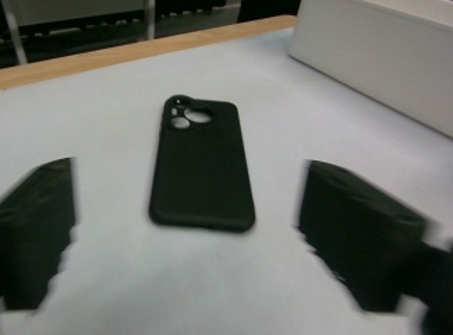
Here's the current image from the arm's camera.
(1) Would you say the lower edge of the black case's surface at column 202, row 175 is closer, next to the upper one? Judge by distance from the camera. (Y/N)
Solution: Y
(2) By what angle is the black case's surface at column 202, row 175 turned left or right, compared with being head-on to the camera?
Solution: Right by 11°.
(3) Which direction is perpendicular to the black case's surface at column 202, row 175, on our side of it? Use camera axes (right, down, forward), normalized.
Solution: (0.19, -0.71, -0.67)
